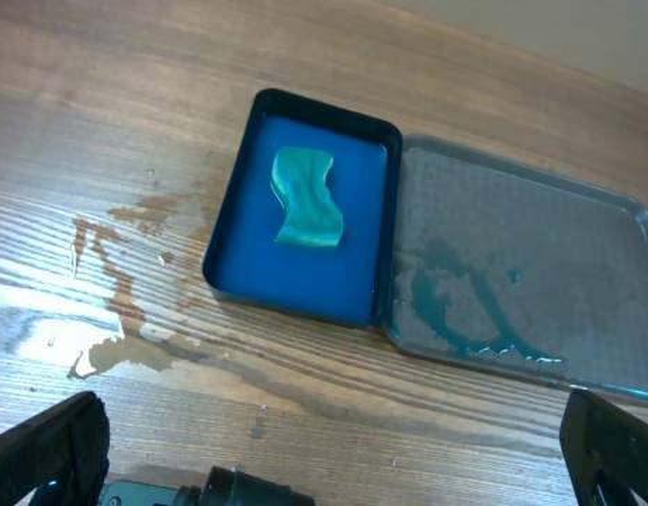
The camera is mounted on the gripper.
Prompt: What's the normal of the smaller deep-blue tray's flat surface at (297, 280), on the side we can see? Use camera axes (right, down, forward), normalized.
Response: x=0.22, y=-0.42, z=-0.88

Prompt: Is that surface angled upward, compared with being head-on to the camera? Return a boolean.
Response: True

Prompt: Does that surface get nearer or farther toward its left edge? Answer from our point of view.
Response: Nearer

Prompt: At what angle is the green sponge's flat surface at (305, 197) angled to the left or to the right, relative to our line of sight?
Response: 11° to the right

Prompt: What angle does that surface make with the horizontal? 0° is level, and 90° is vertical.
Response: 2°

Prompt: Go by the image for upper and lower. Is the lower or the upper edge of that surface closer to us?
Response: The lower edge

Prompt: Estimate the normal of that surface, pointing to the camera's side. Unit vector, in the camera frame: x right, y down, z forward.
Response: x=0.20, y=-0.42, z=-0.89

